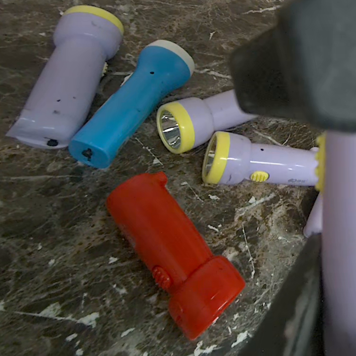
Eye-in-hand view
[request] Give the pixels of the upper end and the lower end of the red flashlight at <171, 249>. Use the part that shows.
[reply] <123, 182> and <219, 316>
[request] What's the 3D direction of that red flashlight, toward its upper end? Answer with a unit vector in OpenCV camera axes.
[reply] (-0.56, -0.76, 0.33)
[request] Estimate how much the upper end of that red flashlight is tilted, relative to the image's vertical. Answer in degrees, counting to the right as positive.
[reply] -35
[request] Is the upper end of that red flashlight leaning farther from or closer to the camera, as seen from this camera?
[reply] farther from the camera
